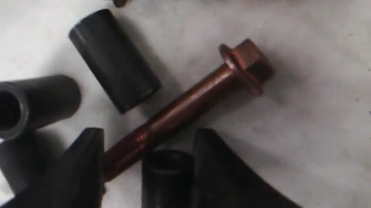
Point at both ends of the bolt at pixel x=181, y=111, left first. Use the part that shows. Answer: x=99, y=172 and x=262, y=52
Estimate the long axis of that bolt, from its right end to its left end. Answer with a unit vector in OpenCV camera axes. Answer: (-0.76, 0.57, 0.31)
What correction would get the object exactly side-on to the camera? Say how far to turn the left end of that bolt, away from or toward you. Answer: turn it 21 deg toward me
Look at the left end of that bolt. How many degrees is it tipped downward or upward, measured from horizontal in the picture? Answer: 36 deg down
